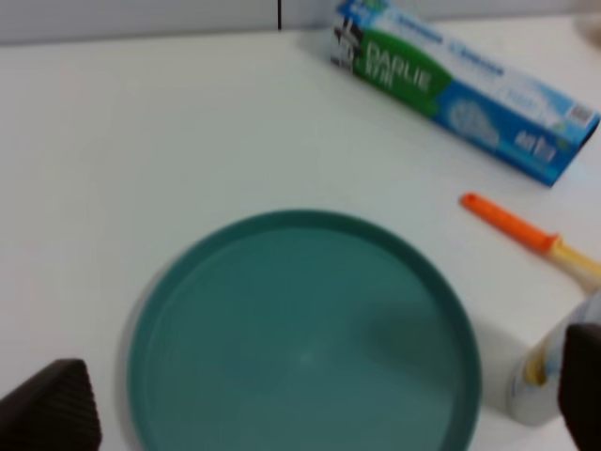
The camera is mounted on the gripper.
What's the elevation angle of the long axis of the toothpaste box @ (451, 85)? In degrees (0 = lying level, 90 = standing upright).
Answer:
0 degrees
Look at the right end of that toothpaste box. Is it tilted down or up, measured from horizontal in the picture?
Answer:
Down
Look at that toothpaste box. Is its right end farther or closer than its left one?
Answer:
Closer
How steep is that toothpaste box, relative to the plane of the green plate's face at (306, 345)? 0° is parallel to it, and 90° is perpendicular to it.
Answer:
0 degrees
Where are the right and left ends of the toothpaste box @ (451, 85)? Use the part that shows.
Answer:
(578, 153) and (331, 19)
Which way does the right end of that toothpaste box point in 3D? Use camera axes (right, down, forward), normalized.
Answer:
[0.75, 0.55, -0.36]
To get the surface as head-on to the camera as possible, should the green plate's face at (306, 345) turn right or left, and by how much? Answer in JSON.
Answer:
{"turn": "left", "degrees": 3}
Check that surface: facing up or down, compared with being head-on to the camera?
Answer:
Up
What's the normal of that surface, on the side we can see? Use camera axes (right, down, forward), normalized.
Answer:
[0.04, -0.58, -0.81]
